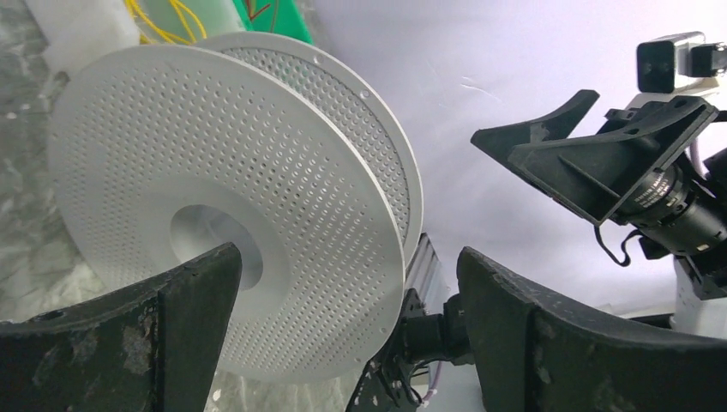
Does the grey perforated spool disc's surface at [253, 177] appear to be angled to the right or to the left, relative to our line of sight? left
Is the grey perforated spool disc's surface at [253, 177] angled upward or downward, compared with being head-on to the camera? down
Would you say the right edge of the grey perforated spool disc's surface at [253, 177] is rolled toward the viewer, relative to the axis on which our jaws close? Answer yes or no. yes
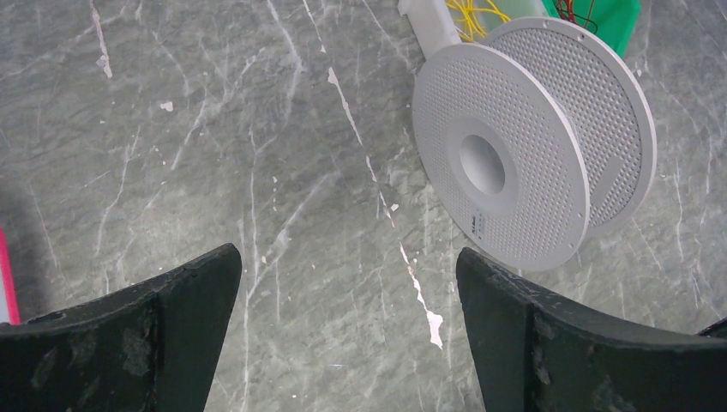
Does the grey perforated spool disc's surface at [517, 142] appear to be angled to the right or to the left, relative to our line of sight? left
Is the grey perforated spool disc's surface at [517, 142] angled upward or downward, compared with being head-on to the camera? down
